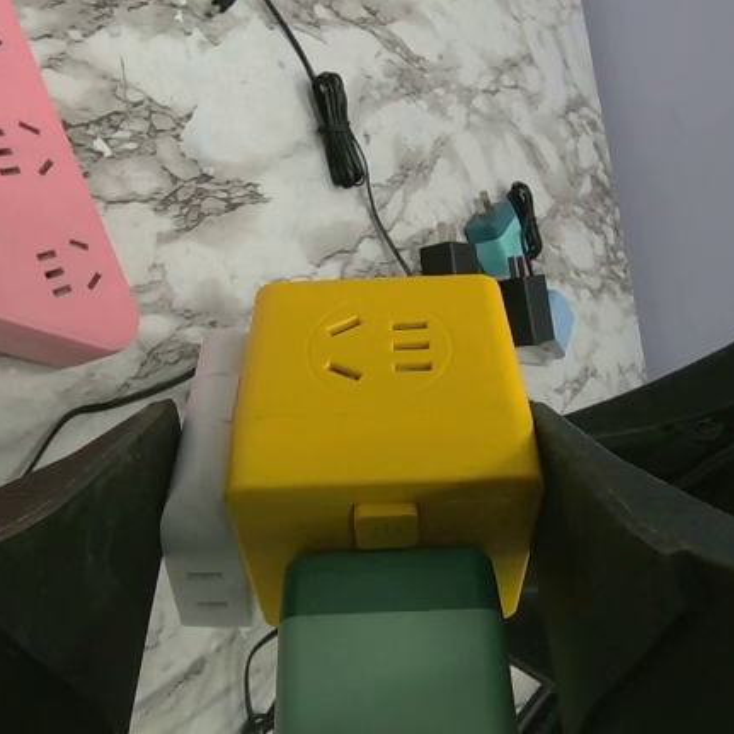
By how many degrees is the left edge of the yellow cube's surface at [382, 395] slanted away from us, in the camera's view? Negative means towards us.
2
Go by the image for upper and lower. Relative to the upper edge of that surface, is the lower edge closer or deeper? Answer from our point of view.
Closer.
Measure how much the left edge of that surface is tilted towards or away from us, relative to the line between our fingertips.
Away from us by 1 deg.
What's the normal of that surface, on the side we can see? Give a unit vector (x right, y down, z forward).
(-0.04, -0.69, -0.72)
